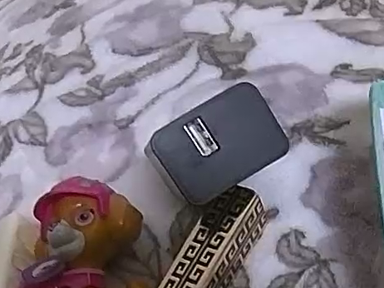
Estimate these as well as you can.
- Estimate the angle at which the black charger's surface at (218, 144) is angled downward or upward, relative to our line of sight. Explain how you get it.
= Normal (right, down, forward): [0.17, -0.11, -0.98]
Result: Up by 6 degrees
